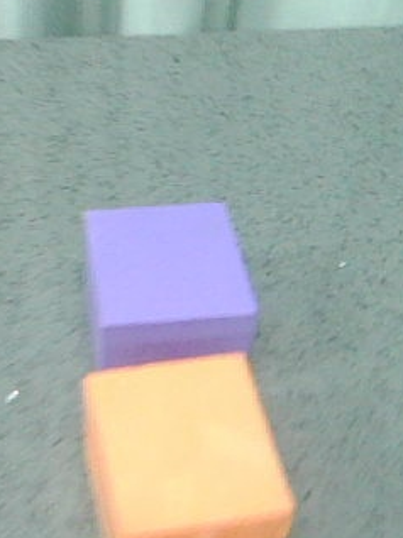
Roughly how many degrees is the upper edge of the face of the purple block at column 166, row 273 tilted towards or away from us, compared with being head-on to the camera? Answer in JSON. {"direction": "away", "degrees": 39}
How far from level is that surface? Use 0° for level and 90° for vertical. 1°
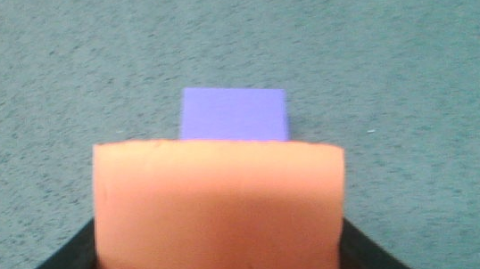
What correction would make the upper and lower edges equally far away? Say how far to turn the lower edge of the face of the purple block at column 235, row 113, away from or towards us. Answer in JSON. {"turn": "away", "degrees": 35}
